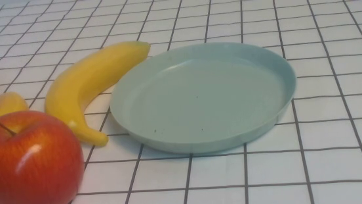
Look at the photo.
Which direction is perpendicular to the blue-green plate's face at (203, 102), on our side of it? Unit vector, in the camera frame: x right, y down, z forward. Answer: (-0.17, -0.82, -0.54)
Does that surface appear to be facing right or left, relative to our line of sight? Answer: Left
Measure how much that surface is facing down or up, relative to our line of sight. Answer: Up by 56°
